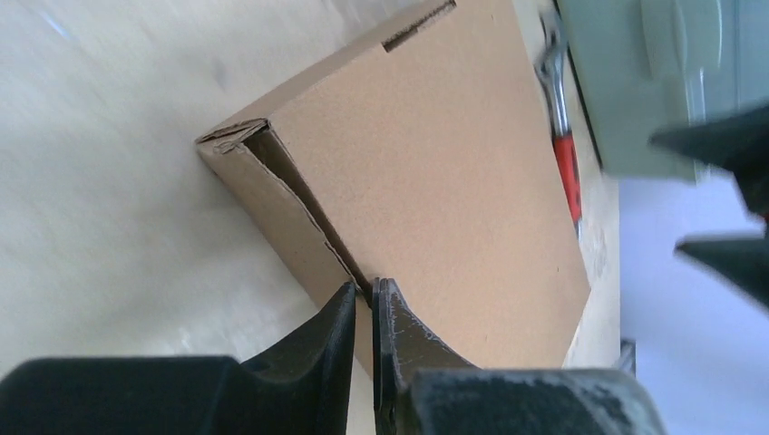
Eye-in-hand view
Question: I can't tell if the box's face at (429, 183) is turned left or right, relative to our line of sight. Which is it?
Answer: Right

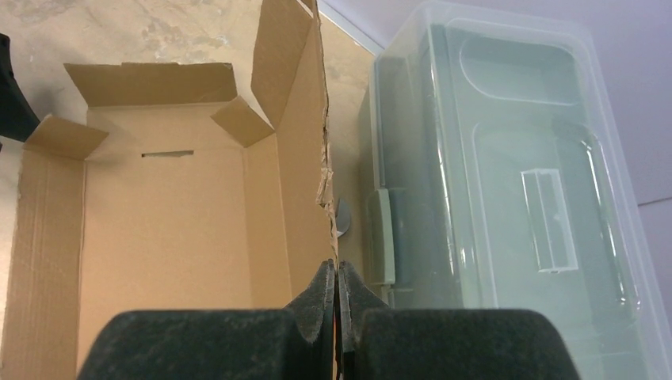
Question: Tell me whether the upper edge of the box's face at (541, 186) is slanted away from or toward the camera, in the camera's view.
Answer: Away

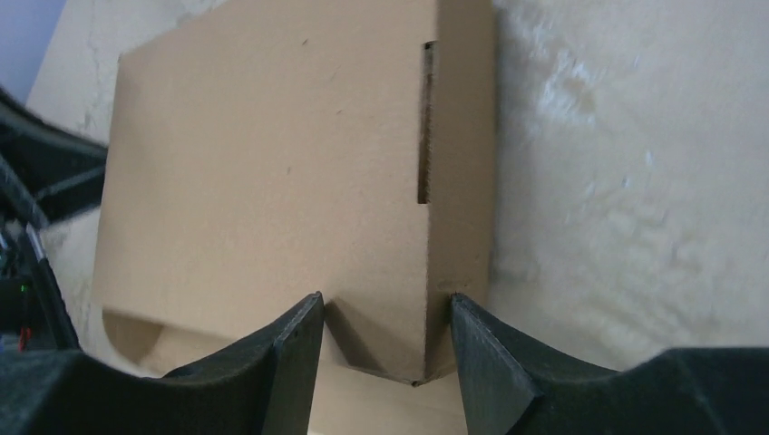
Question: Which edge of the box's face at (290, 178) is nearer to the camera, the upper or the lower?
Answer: Lower

